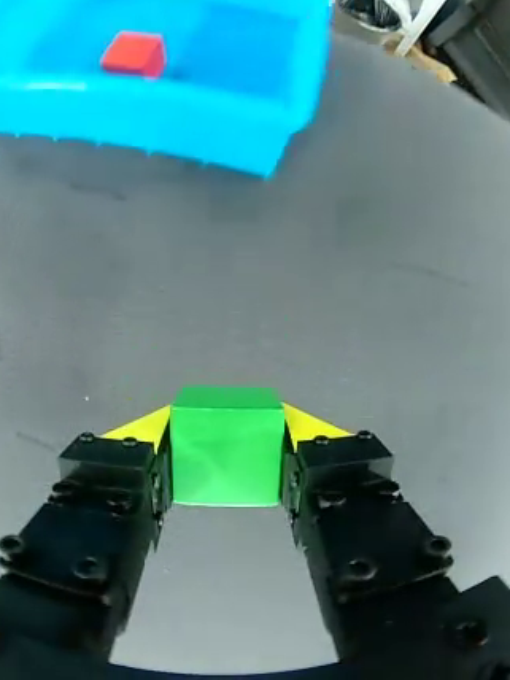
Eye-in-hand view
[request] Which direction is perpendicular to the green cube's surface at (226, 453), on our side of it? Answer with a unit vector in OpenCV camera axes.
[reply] (0.07, 0.06, -1.00)
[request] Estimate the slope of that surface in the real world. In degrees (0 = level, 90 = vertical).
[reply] 3 deg.
